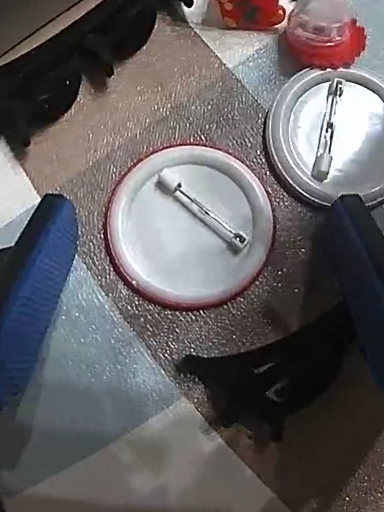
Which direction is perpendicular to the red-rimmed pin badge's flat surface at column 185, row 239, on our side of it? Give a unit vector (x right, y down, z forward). x=-0.02, y=-0.10, z=-0.99
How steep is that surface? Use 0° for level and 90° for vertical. 1°.
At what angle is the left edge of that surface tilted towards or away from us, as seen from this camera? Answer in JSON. {"direction": "away", "degrees": 2}
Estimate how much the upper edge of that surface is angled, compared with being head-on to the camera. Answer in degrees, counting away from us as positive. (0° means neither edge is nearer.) 8
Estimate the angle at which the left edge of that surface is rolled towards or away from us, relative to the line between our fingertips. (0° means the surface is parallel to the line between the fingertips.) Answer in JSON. {"direction": "away", "degrees": 1}
